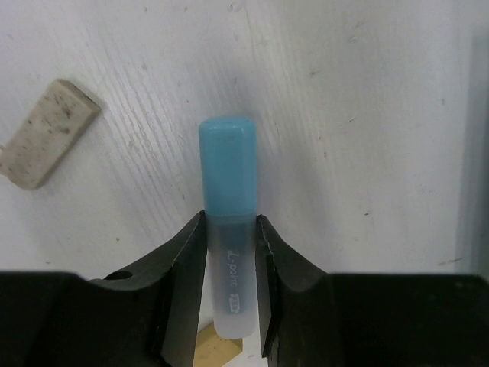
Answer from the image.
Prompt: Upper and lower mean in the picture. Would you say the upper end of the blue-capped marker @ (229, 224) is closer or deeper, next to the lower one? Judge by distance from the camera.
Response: Closer

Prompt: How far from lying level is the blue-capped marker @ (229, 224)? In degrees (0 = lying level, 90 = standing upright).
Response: 1 degree

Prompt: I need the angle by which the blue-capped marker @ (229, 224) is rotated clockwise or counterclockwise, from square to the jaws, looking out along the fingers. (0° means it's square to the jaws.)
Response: 2 degrees counterclockwise

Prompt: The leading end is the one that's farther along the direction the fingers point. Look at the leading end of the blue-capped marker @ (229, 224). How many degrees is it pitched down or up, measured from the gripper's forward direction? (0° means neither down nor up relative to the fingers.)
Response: 59 degrees up

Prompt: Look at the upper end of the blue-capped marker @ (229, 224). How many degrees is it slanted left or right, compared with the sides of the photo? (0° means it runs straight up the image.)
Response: 2 degrees left

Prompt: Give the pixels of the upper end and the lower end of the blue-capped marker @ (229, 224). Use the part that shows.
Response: (225, 117) and (234, 338)

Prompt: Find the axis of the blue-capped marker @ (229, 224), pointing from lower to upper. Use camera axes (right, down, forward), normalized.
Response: x=-0.02, y=-0.95, z=-0.32

